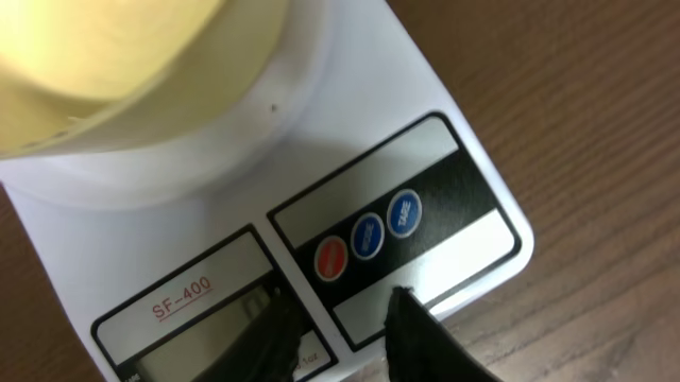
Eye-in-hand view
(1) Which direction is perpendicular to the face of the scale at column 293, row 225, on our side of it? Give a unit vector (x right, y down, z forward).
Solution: x=-0.04, y=0.00, z=-1.00
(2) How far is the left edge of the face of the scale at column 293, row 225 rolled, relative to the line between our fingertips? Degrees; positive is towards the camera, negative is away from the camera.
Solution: -2
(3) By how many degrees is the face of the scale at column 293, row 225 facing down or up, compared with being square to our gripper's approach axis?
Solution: Up by 26°.
